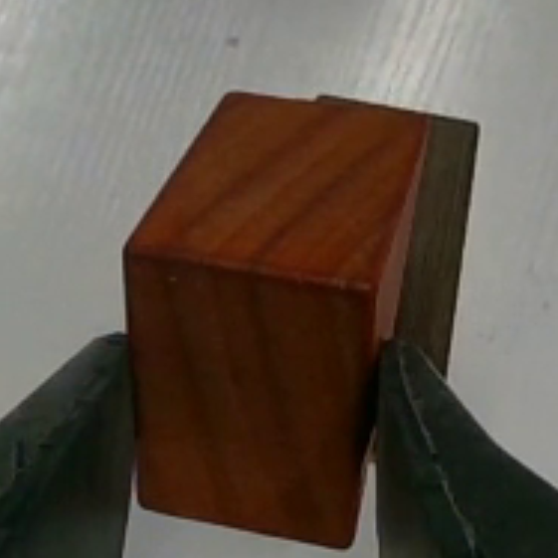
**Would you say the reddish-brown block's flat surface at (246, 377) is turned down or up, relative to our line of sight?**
Down

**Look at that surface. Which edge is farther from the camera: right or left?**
Left

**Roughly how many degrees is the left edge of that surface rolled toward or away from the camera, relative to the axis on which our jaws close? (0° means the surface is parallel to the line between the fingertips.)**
9° away

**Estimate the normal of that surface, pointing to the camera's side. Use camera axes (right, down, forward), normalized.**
(-0.18, 0.56, -0.81)

